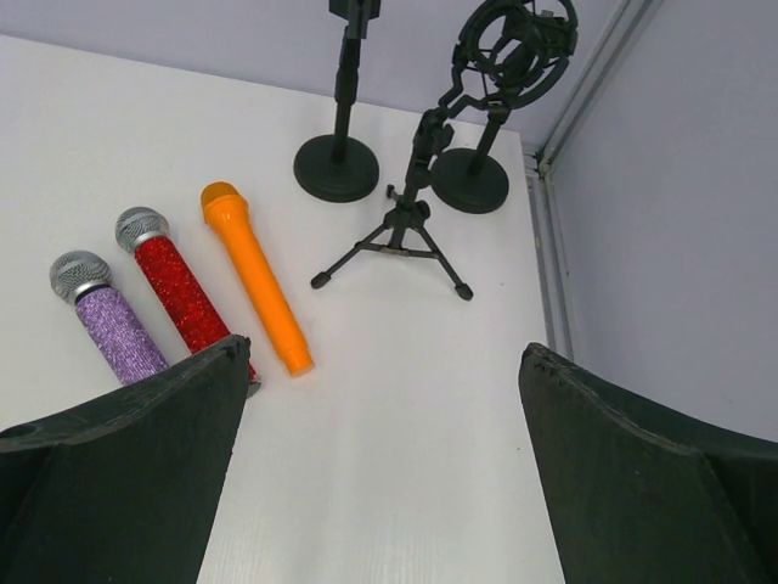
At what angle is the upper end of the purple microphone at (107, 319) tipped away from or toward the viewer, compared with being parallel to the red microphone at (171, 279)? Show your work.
Ends: upper (64, 254); lower (148, 379)
Axis, lower to upper (right, down, forward): (-0.64, -0.74, 0.21)
Other ends: upper (130, 209); lower (209, 345)
Other axis, lower to upper: (-0.58, -0.76, 0.28)
Result: 2 degrees toward the viewer.

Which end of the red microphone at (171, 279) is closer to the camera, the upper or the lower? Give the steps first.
Ends: upper (130, 209); lower (209, 345)
Axis, lower to upper (right, down, forward): (-0.58, -0.76, 0.28)
Result: The lower end.

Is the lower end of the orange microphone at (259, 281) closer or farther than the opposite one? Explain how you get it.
Ends: lower (304, 373); upper (212, 184)
Axis, upper to lower (right, down, forward): (0.48, 0.81, -0.33)
Result: Closer.

